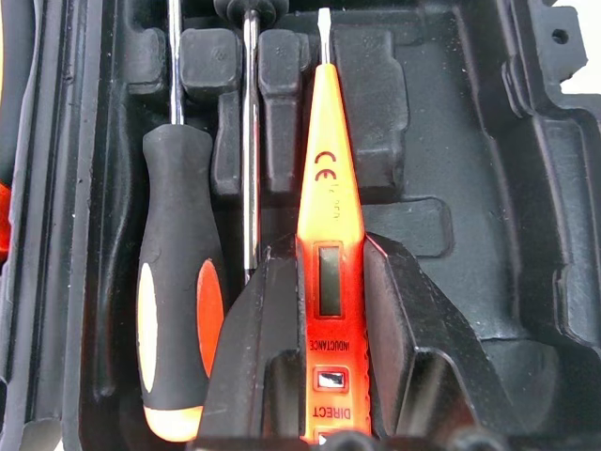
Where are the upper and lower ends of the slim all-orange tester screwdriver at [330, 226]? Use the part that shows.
[322, 8] and [337, 443]
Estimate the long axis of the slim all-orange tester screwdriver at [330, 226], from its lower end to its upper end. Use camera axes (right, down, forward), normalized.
[-0.01, -0.97, 0.25]
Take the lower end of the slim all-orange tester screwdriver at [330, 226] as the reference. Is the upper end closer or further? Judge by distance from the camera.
further
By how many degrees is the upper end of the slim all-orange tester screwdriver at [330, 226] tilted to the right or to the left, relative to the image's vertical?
2° left
